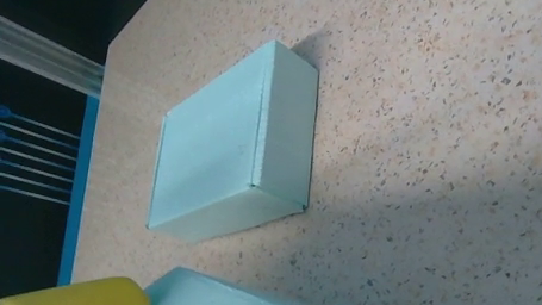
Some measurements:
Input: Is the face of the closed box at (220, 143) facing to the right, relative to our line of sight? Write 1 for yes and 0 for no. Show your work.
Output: Normal (right, down, forward): (-0.79, -0.35, -0.51)
Result: 0
